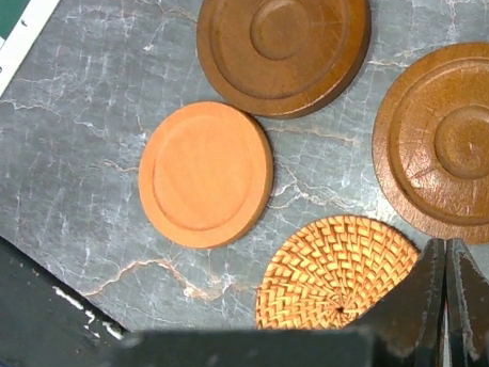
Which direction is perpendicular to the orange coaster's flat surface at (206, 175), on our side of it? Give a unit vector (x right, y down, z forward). (-0.56, -0.09, -0.82)
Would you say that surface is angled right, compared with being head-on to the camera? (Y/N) N
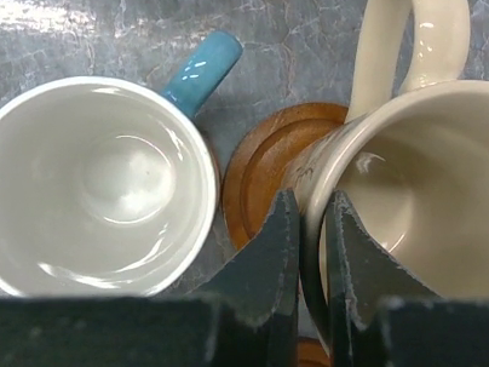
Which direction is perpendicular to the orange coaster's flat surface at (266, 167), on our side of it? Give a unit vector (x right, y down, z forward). (0.08, 0.08, -0.99)
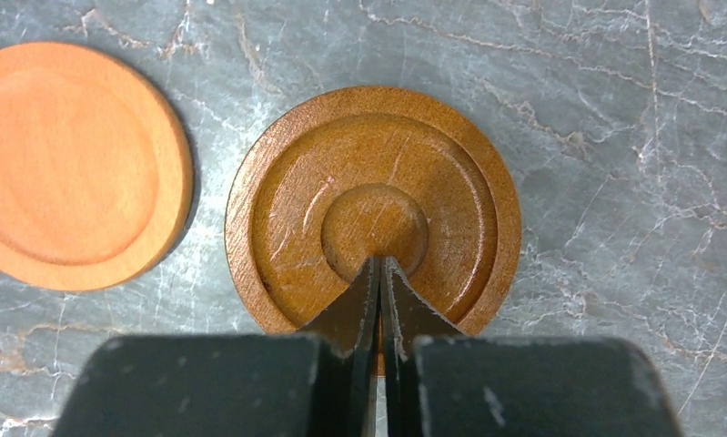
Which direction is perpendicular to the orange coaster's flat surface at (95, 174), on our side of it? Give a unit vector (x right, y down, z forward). (-0.04, 0.14, -0.99)
